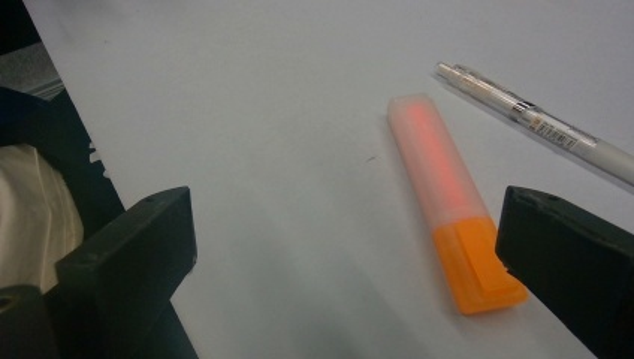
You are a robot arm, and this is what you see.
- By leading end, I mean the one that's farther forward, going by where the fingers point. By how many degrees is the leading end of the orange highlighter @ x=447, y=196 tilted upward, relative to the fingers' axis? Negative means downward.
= 39
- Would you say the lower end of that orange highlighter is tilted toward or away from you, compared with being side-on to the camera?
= toward
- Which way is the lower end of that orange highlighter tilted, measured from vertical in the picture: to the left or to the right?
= right
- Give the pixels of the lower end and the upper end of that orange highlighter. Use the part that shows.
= x=493, y=310 and x=405, y=95
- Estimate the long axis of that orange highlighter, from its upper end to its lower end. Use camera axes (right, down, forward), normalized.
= [0.14, 0.83, -0.54]
